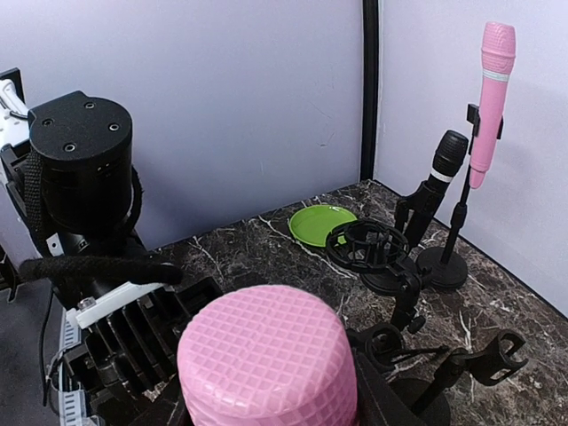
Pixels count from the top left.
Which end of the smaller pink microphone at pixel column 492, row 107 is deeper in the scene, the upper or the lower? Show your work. Ends: upper column 500, row 23; lower column 475, row 189
Axis, lower to upper (right, down, forward): (-0.15, -0.76, -0.64)
Result: Lower.
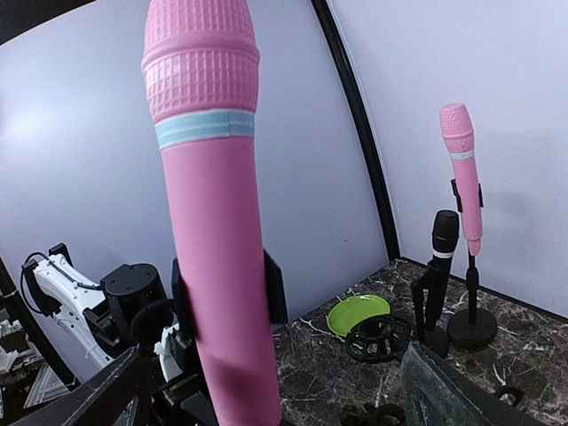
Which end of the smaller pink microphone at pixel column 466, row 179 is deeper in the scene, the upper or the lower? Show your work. Ends: upper column 450, row 104; lower column 474, row 255
Axis, lower to upper (right, down, forward): (-0.39, -0.84, -0.38)
Result: Lower.
